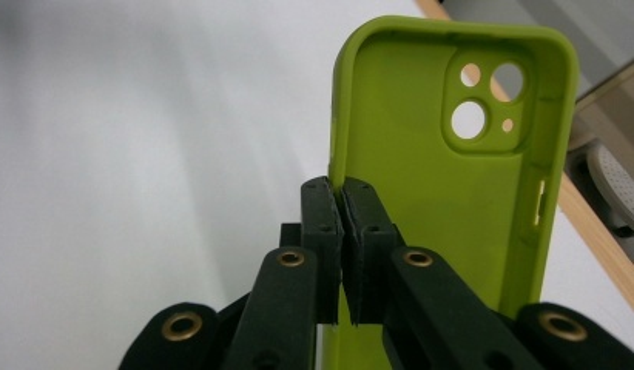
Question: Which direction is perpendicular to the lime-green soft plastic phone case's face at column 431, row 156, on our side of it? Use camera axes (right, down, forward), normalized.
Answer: [0.06, 0.17, -0.98]

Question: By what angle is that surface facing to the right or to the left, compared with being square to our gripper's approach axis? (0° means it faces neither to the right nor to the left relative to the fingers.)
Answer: Right by 1°

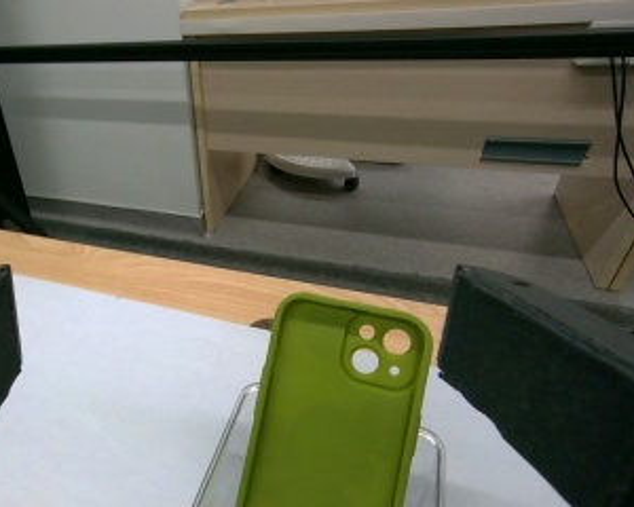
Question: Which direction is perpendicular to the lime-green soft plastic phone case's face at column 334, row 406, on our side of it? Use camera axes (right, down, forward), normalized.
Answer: [-0.07, -0.15, -0.99]

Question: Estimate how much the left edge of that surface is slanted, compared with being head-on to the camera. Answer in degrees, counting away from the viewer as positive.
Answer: 3

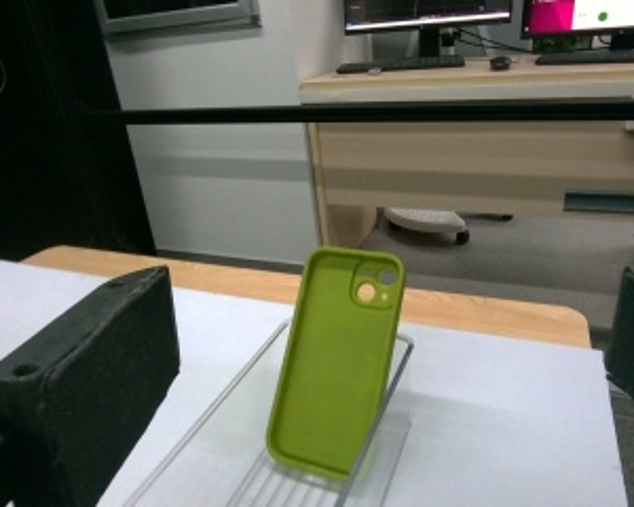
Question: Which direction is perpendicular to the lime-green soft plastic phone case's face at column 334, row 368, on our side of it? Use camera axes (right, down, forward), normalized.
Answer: [-0.36, -0.29, -0.89]

